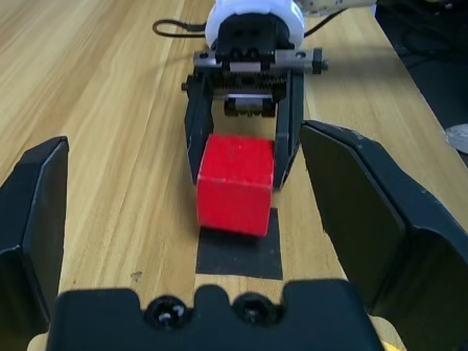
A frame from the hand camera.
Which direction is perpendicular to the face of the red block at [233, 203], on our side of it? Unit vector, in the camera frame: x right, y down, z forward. x=-0.15, y=0.61, z=-0.78
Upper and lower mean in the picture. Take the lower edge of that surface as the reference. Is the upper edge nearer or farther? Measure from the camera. Nearer
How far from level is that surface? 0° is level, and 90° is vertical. 84°
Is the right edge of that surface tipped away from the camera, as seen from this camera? No
